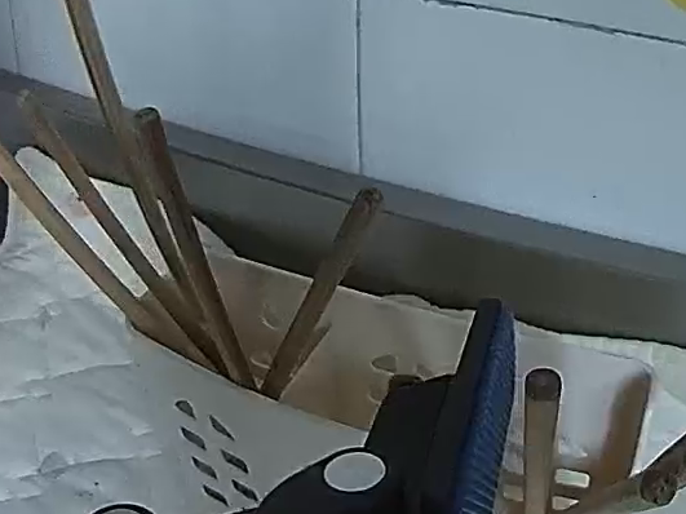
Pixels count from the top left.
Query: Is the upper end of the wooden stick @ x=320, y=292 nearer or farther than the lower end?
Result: Nearer.
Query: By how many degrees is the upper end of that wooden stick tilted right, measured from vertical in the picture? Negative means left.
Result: 27
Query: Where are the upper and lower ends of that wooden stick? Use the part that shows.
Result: x=374, y=188 and x=269, y=398
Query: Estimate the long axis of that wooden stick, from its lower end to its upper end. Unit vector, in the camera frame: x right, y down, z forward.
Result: (0.33, -0.62, -0.71)
